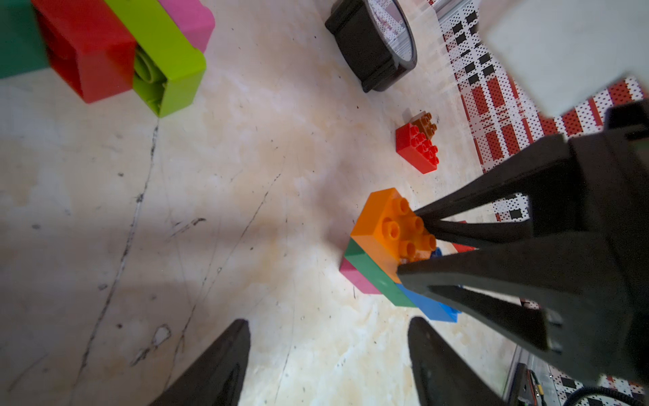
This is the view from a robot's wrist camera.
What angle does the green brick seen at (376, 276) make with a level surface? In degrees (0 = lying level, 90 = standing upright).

3 degrees

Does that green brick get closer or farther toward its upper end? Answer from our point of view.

closer

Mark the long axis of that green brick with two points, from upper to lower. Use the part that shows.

(345, 244) and (411, 312)

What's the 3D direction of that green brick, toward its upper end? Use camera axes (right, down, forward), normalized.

x=-0.67, y=-0.67, z=-0.32

